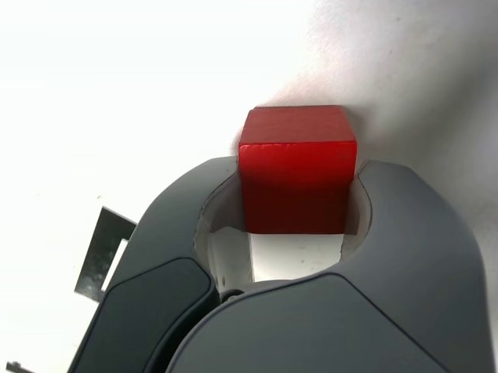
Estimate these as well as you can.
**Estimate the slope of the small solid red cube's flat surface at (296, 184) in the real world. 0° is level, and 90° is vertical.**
1°

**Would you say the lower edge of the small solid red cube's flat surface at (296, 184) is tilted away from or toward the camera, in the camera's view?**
away

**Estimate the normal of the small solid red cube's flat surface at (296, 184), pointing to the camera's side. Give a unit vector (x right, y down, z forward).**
x=-0.13, y=0.49, z=-0.86

